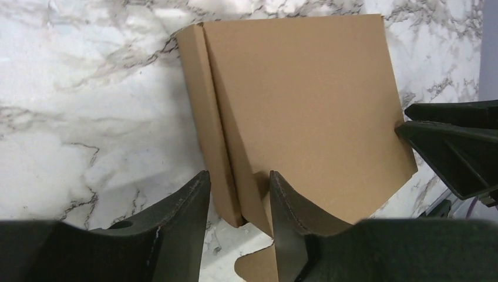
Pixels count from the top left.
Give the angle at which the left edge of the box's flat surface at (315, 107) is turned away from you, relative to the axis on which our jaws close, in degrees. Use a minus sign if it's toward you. -32
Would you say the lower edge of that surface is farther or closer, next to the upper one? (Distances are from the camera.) Closer.
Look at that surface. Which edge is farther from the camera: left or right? The right edge.
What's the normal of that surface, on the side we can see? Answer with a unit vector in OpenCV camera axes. [0.53, -0.09, -0.84]
